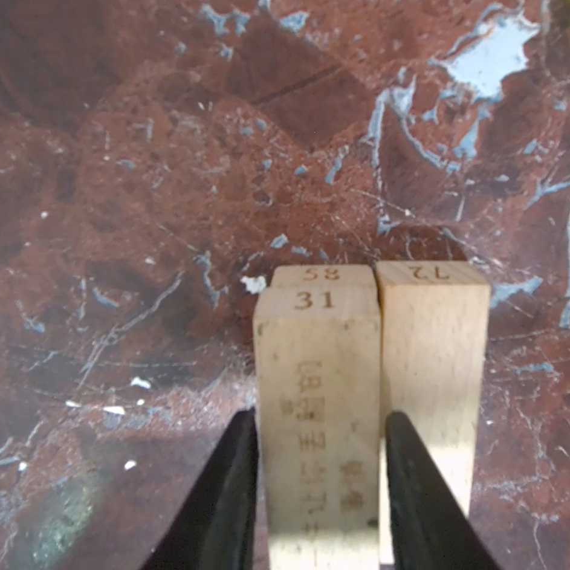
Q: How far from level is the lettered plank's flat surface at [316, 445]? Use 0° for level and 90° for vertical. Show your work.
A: Normal (right, down, forward): (-0.09, 0.39, -0.92)
Up: (-0.08, 0.40, -0.92)
Result: 1 degree.
